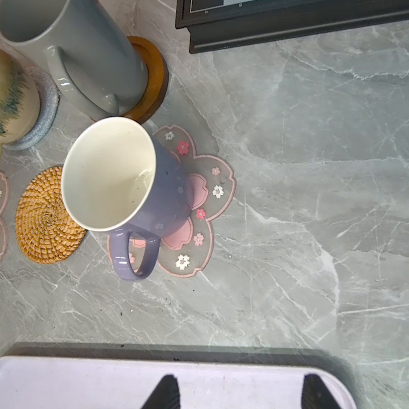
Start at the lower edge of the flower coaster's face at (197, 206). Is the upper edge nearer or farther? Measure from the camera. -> farther
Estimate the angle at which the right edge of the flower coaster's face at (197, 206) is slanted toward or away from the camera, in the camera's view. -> toward by 22°
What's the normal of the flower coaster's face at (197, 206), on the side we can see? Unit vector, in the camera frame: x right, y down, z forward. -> [-0.35, -0.23, -0.91]
